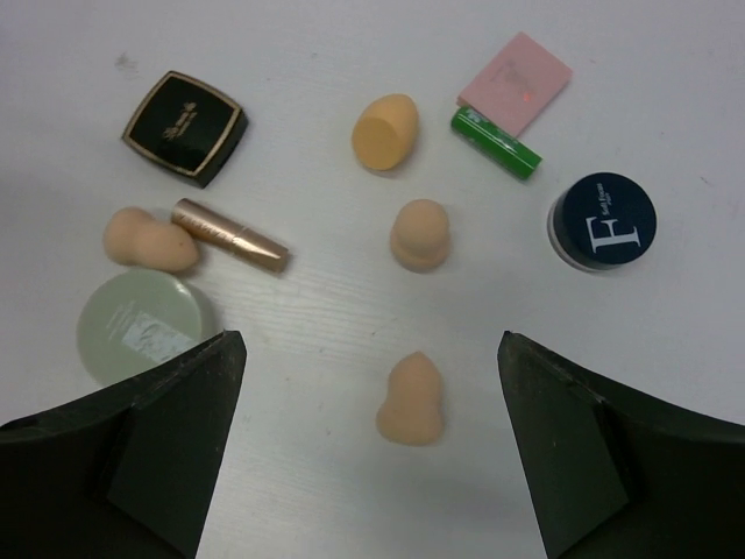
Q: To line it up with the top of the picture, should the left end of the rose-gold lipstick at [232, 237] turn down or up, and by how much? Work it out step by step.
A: Ends: left [173, 209]; right [287, 264]
Result: turn it 26° down
